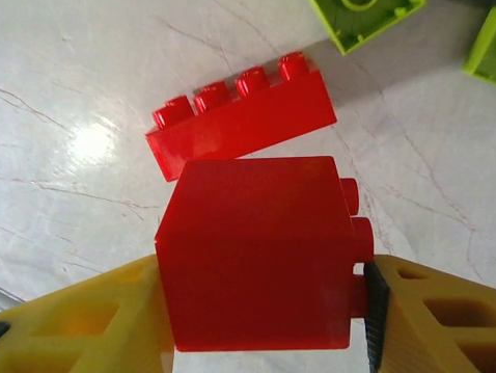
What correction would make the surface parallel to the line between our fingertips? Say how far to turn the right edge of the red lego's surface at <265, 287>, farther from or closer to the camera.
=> turn it closer to the camera by 1°
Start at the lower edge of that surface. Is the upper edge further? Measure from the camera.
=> no
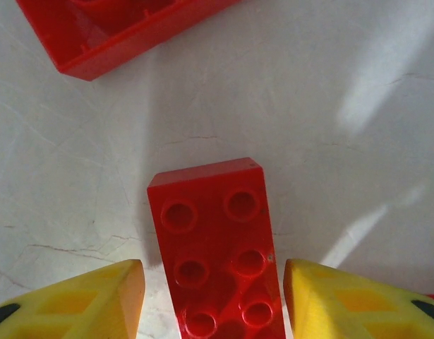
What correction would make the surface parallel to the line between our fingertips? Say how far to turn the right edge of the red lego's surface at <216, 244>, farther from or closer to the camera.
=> turn it closer to the camera by 3°
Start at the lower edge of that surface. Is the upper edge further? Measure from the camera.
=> no
